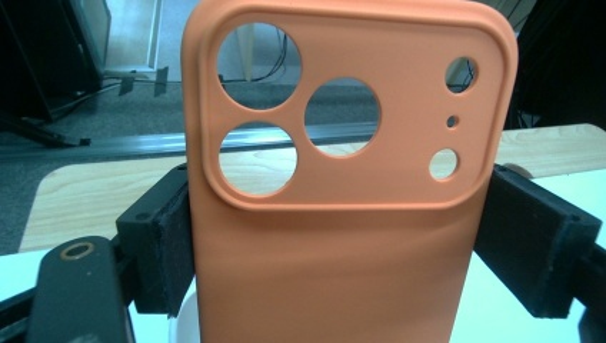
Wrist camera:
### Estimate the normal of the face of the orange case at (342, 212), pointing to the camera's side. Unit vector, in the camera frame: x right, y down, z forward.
(0.10, 0.32, -0.94)

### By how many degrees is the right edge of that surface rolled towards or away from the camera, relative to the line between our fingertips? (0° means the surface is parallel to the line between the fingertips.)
6 degrees away

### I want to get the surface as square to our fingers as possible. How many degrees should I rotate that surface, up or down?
turn it 1 degree up

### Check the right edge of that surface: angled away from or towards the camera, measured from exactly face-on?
away

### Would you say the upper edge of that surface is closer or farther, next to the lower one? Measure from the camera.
closer

